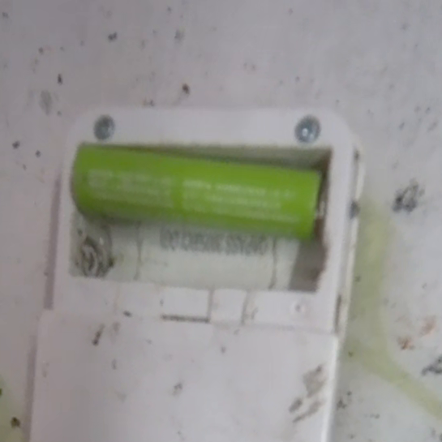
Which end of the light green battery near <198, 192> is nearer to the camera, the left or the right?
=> the right end
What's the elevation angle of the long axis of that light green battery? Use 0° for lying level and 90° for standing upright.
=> 2°
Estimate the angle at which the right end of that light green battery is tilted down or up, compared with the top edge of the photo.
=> down by 8°
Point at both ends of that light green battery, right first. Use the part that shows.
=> <318, 208> and <71, 175>
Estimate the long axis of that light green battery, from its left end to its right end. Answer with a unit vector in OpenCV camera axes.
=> (0.96, 0.11, -0.25)
